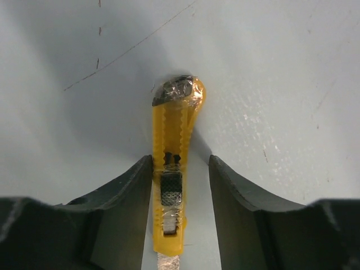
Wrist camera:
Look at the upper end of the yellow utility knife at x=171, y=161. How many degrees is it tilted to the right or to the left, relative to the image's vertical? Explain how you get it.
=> Ends: upper x=175, y=74; lower x=166, y=256
Result: to the right by 3 degrees
